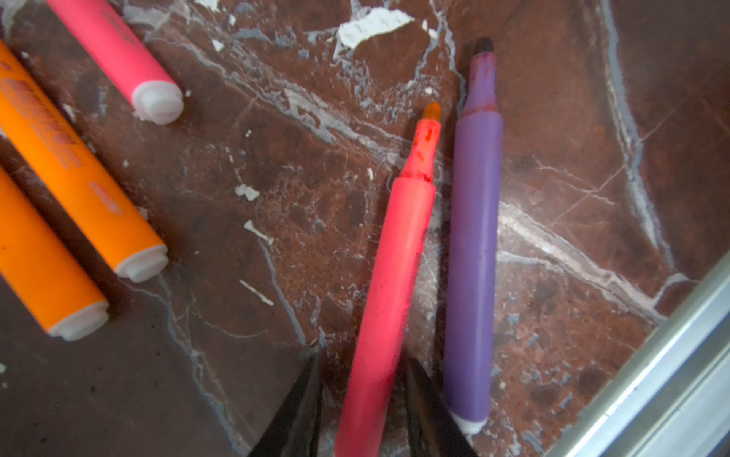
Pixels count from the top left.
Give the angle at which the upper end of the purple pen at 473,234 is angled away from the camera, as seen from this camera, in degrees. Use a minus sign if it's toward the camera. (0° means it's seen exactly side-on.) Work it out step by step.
Ends: upper 483,37; lower 462,433
Axis, lower to upper (right, down, forward): x=0.04, y=-1.00, z=-0.04
Result: -3
